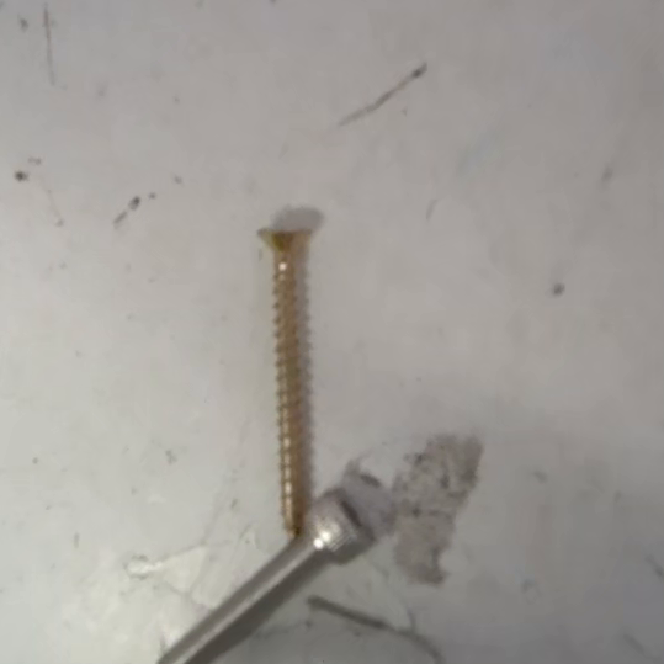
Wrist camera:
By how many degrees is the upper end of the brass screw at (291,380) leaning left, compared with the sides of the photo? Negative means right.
2
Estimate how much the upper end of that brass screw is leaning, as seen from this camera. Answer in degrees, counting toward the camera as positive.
-1
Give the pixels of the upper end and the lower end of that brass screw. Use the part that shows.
(286,227) and (297,537)
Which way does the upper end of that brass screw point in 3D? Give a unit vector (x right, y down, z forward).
x=-0.04, y=-1.00, z=0.08
